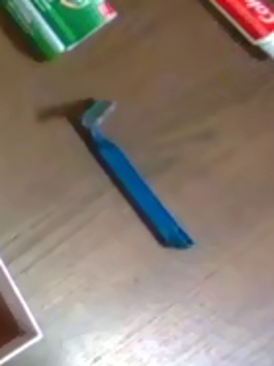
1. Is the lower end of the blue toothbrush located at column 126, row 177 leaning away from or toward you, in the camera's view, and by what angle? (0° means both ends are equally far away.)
Away from me by 14 degrees.
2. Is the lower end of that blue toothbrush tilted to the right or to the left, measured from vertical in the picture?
To the right.
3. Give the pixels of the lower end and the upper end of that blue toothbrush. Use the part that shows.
column 182, row 249 and column 75, row 110
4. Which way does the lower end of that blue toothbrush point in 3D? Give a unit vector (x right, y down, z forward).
x=0.51, y=0.82, z=0.25
